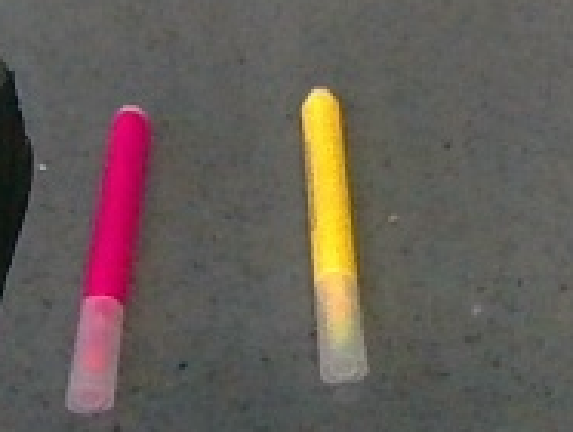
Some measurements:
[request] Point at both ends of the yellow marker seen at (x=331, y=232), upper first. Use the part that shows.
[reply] (x=318, y=90) and (x=346, y=382)
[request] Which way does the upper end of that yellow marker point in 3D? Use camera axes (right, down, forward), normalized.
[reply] (-0.06, -0.77, 0.64)
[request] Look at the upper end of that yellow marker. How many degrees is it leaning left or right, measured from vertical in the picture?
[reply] 5 deg left
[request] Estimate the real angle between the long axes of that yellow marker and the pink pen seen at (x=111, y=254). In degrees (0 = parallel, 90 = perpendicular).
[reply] 4 deg
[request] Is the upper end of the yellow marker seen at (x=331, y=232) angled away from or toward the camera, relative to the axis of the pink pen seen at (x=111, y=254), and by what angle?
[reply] 0 deg
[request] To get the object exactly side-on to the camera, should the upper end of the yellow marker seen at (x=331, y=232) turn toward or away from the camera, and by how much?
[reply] Turn it 39 deg toward the camera
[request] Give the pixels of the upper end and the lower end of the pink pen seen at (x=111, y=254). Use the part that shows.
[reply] (x=134, y=106) and (x=86, y=412)
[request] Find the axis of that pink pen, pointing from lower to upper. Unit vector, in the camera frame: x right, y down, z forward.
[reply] (0.00, -0.78, 0.63)
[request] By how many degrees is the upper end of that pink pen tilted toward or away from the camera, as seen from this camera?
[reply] 38 deg away from the camera
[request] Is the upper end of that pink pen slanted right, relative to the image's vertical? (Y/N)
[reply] Y
